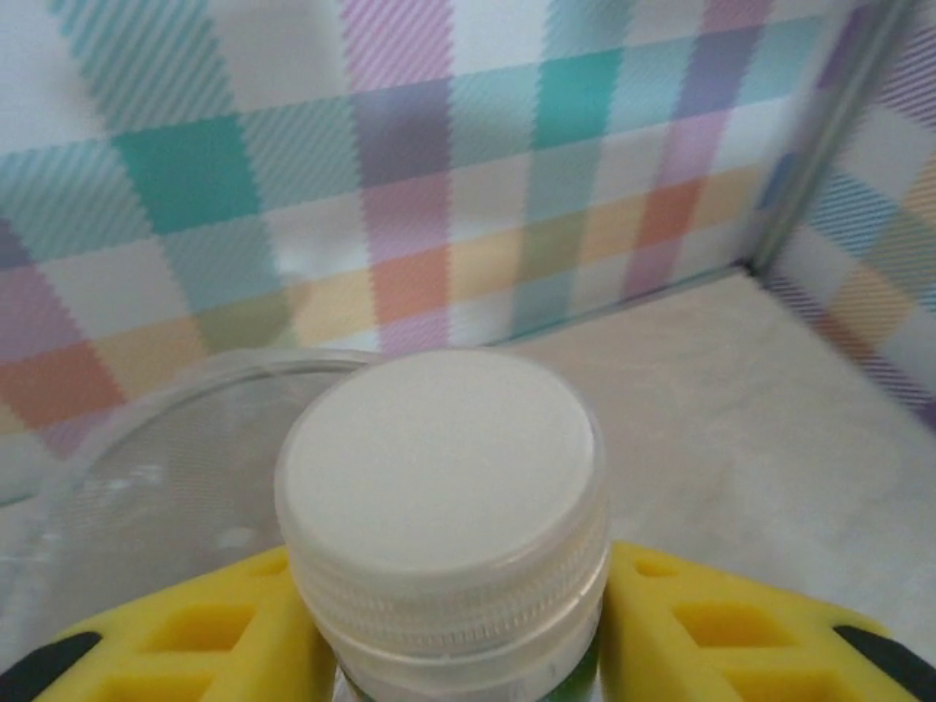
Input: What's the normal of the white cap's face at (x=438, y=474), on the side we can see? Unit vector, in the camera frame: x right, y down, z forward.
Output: (-0.08, -0.79, -0.61)
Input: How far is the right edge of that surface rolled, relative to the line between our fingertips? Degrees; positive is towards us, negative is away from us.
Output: 4
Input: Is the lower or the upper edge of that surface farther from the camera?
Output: upper
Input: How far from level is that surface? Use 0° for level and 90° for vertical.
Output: 12 degrees
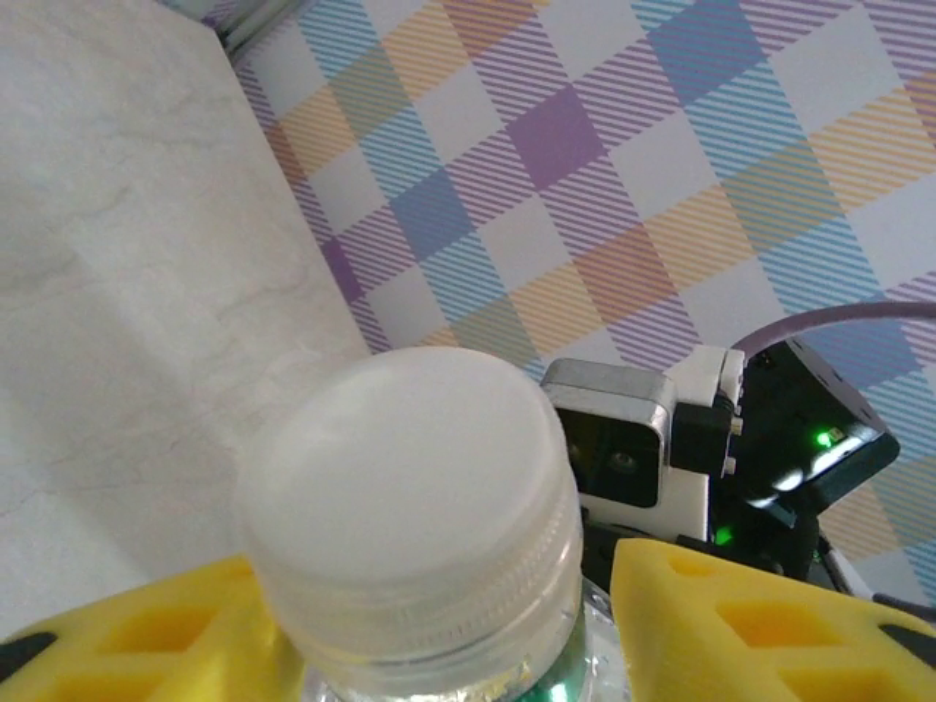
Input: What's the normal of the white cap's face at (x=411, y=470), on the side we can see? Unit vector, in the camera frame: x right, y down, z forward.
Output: (-0.07, -0.70, -0.71)
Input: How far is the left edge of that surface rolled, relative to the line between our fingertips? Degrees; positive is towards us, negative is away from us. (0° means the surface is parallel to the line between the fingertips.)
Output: -4
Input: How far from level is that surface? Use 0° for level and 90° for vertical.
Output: 60 degrees
